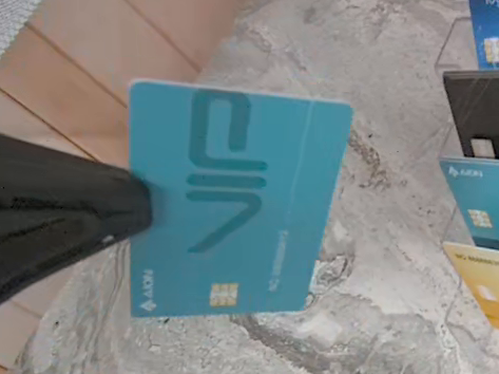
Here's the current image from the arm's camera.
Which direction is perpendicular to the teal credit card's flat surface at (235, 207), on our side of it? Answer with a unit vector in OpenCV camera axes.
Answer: [0.11, 0.60, -0.79]
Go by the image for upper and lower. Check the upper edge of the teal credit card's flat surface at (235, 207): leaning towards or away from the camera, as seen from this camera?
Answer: towards the camera
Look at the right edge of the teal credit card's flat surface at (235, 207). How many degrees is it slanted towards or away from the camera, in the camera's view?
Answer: away from the camera by 7 deg
